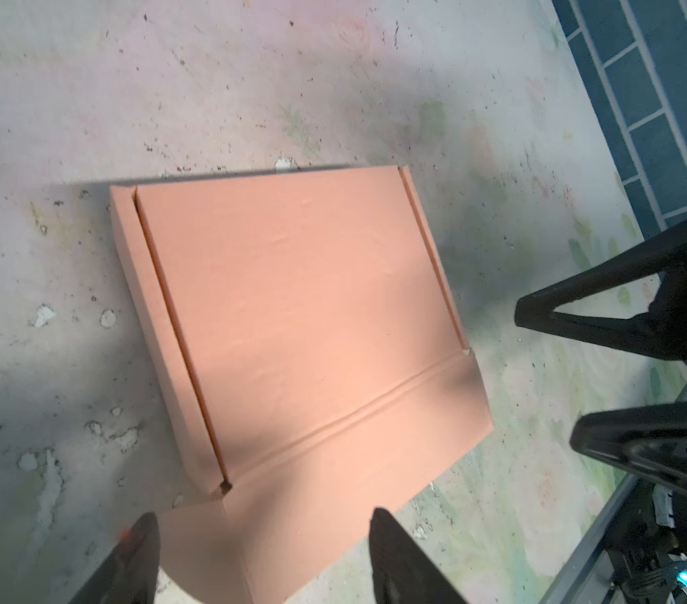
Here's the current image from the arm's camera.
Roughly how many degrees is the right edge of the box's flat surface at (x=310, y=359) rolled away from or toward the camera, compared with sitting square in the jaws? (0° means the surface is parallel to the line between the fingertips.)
25° away
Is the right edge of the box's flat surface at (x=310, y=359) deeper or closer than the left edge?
deeper
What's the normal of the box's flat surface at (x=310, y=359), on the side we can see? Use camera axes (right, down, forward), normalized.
x=0.63, y=-0.26, z=-0.73
